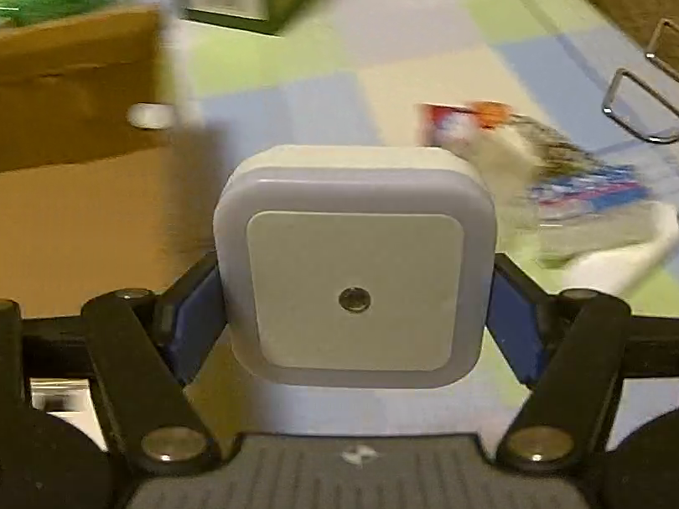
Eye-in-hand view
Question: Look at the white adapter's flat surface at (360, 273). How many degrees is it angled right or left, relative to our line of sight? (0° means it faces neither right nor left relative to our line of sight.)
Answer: 3 deg left.

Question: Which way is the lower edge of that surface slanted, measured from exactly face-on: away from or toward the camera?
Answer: Away from the camera.

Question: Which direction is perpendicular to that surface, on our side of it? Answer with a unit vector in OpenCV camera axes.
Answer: x=-0.08, y=0.47, z=-0.88

